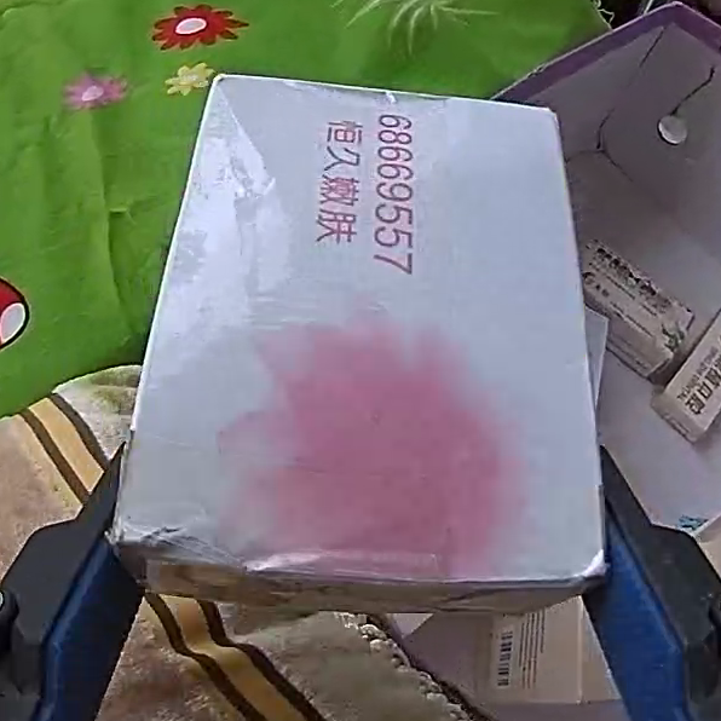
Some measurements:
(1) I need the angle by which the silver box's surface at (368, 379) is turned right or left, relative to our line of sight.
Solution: Right by 7°
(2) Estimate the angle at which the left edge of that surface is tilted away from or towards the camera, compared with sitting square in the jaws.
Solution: Towards by 5°
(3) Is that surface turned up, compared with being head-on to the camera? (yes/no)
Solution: Yes
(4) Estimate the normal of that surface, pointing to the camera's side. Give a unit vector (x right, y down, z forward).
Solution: [0.10, -0.38, -0.92]
